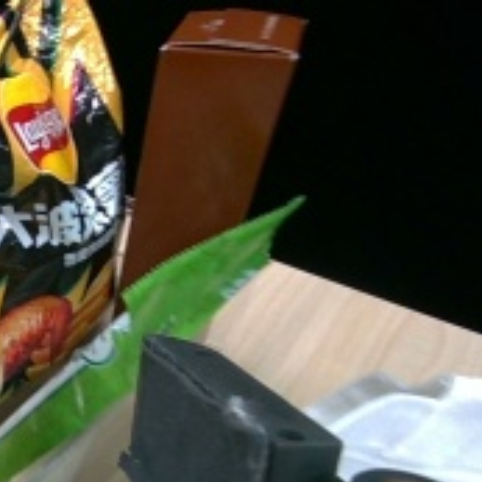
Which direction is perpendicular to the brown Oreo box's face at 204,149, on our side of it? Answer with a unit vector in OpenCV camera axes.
(-0.11, 0.51, -0.86)
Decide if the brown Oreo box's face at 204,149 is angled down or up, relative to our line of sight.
down
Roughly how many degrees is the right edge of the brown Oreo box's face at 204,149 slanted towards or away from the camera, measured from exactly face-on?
9 degrees towards
